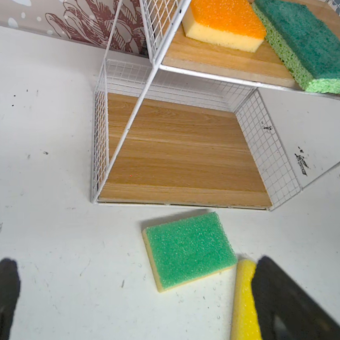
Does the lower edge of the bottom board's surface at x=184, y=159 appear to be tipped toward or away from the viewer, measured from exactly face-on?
toward
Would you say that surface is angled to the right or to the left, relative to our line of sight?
right
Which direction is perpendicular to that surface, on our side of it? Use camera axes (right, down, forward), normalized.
x=0.39, y=-0.50, z=-0.77
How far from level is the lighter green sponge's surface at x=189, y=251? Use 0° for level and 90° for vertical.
1°
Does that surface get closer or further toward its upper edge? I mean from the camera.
further
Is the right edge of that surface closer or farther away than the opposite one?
farther away
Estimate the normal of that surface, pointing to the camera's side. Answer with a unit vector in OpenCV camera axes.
x=0.40, y=-0.47, z=-0.79
